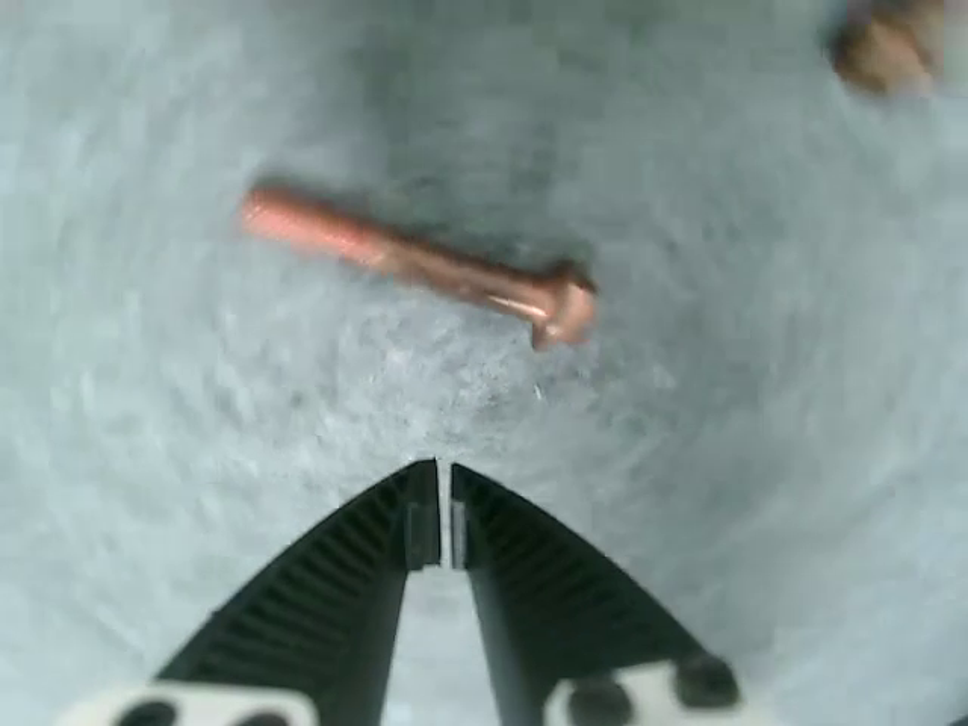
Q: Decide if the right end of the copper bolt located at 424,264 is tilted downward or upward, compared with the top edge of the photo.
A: Down.
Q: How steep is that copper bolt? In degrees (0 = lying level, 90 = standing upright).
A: 1°.
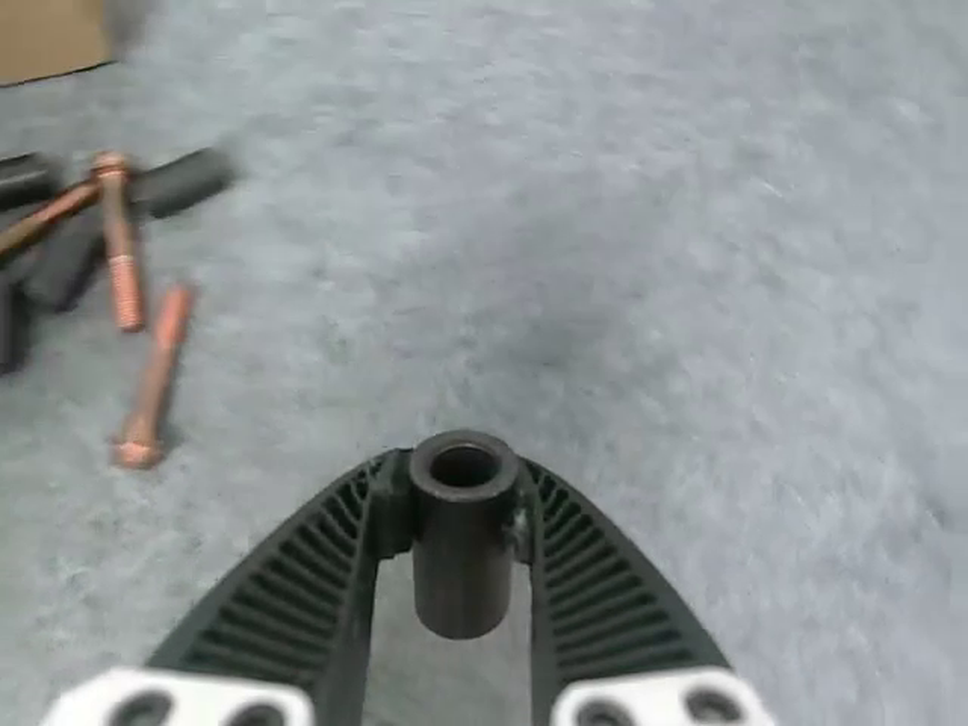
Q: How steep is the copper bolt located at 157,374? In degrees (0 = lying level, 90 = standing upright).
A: 5°.
